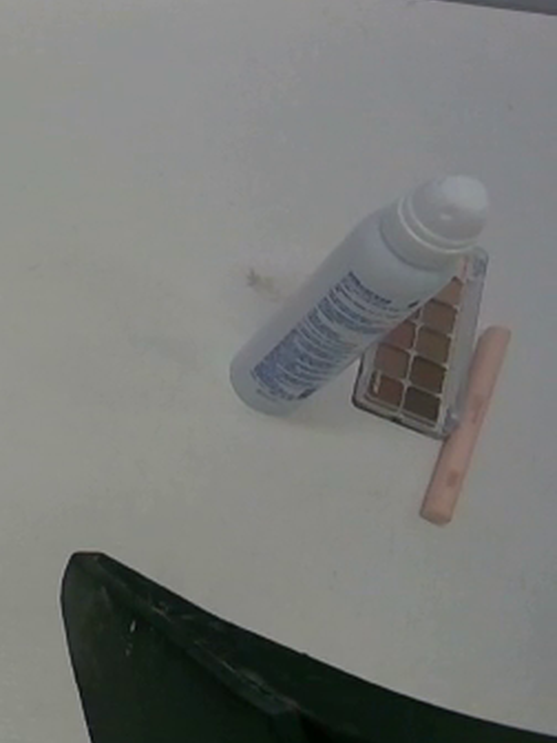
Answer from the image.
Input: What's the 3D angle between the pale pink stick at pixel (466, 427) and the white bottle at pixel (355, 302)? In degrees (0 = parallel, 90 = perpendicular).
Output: 87°
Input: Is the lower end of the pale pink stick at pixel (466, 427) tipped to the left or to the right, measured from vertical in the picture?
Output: to the left
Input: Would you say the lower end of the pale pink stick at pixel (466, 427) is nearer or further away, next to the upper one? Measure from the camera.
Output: nearer
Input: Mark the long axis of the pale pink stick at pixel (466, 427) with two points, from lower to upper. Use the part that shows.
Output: (434, 522) and (500, 327)
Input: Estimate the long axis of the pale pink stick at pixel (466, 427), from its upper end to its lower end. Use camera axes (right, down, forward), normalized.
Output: x=-0.29, y=0.74, z=-0.61
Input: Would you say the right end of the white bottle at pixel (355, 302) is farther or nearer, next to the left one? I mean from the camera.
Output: nearer
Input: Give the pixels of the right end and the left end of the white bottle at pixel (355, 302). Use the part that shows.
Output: (479, 183) and (248, 404)
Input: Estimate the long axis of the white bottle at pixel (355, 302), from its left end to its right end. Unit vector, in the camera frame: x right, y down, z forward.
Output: x=0.46, y=-0.50, z=-0.73
